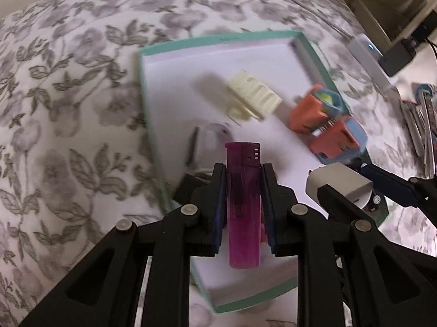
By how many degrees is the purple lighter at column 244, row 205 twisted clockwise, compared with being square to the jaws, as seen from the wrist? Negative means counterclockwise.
-2
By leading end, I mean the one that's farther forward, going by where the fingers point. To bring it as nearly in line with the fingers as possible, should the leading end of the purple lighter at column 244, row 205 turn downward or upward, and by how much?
Turn it down by 63 degrees
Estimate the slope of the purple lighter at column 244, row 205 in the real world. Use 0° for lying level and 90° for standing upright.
13 degrees
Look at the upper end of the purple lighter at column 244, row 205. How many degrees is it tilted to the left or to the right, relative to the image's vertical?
Left by 1 degree
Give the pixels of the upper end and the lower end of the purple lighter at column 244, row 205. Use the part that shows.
column 242, row 142 and column 245, row 268
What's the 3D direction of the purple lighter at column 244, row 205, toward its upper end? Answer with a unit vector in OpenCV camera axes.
(-0.01, -1.00, -0.01)
